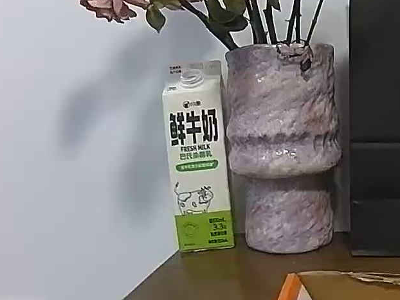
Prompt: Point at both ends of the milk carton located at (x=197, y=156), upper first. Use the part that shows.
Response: (x=190, y=62) and (x=208, y=249)

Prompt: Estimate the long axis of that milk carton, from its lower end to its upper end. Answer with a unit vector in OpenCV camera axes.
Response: [-0.11, -0.99, -0.08]

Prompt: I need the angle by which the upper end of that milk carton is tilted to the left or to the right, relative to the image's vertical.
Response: To the left by 5°

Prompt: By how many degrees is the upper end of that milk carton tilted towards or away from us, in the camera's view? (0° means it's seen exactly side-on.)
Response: Towards us by 5°

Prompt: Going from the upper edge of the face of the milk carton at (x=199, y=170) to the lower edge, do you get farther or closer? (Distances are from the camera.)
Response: Farther

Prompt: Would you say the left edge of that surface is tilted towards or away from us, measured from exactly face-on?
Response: Away from us

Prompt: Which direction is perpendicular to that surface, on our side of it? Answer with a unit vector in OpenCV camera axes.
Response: [-0.15, 0.10, -0.98]

